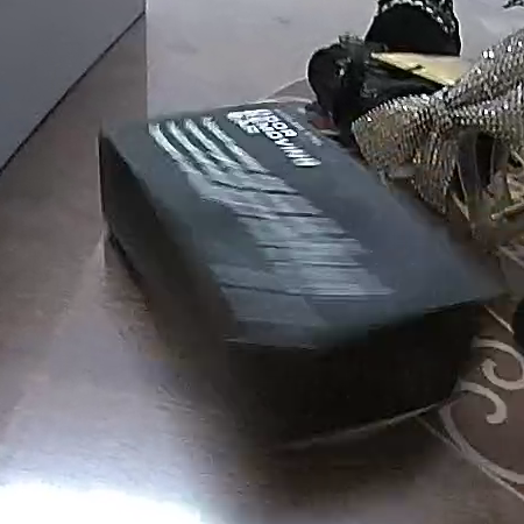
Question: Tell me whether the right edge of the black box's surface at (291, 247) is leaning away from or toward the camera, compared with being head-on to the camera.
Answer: away

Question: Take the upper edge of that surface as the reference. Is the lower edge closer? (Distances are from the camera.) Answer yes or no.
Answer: yes

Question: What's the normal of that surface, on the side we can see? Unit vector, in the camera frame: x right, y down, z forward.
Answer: [0.09, -0.81, -0.58]

